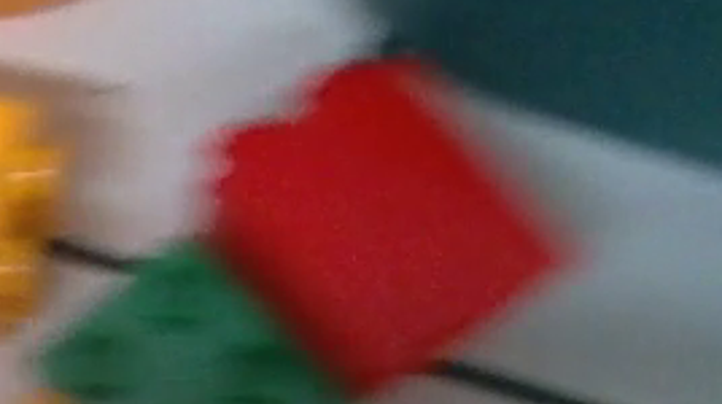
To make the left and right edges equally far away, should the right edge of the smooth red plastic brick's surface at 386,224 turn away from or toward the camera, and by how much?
turn it 13° toward the camera
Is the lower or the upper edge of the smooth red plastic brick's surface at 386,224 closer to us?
lower
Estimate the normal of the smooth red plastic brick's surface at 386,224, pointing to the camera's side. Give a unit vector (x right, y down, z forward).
x=0.20, y=-0.36, z=-0.91
